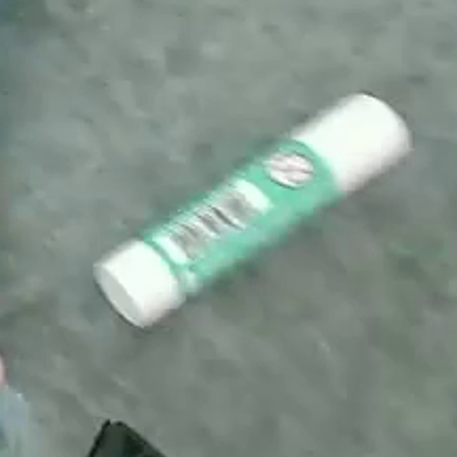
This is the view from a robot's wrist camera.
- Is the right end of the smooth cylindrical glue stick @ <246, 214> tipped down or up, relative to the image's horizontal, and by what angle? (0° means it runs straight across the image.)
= 34° up
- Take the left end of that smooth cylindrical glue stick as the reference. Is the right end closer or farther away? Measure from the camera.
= farther away
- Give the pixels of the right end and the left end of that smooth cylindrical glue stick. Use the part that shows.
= <395, 112> and <113, 305>
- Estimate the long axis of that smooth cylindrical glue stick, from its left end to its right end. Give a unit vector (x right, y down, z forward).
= x=0.74, y=-0.54, z=0.40
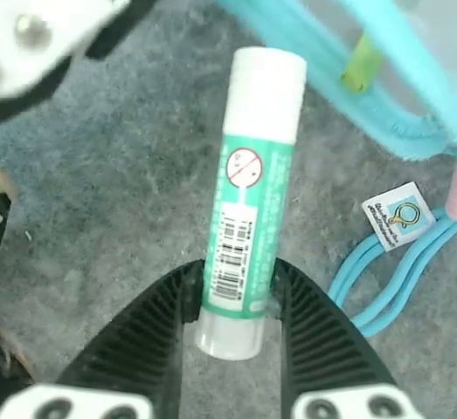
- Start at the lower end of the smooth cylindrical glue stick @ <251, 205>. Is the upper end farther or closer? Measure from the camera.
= closer
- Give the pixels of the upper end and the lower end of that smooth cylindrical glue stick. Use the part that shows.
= <274, 48> and <228, 359>
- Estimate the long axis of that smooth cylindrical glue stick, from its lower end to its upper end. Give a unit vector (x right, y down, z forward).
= x=0.14, y=-0.98, z=-0.16
